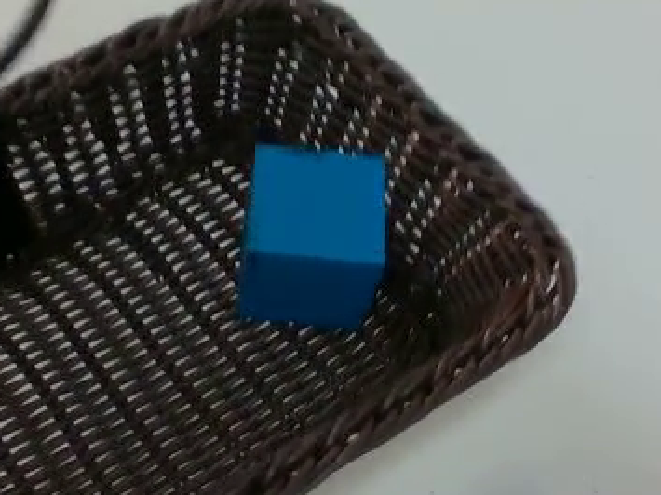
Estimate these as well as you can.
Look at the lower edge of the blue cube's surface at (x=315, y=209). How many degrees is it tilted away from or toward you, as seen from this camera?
34 degrees toward me.
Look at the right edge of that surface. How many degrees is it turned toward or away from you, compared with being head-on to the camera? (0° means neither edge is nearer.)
3 degrees away from me.
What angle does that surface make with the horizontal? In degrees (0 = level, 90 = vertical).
6 degrees.
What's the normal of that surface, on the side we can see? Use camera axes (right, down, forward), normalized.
x=0.06, y=-0.53, z=-0.85
